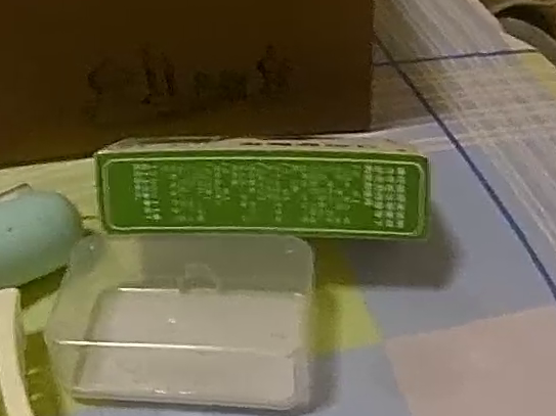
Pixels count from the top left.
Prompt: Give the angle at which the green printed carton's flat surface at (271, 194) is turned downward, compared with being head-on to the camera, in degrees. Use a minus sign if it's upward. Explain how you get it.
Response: Normal (right, down, forward): (-0.02, 0.17, -0.99)
Result: 9

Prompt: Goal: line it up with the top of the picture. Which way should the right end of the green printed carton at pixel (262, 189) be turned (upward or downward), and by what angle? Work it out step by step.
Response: Ends: right (429, 205); left (94, 182)
Result: turn it 4 degrees up

